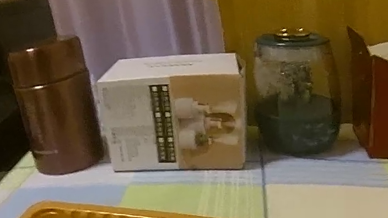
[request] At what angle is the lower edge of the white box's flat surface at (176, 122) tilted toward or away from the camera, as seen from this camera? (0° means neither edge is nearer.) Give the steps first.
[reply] Normal (right, down, forward): [-0.08, 0.28, -0.96]
Result: away from the camera by 18°
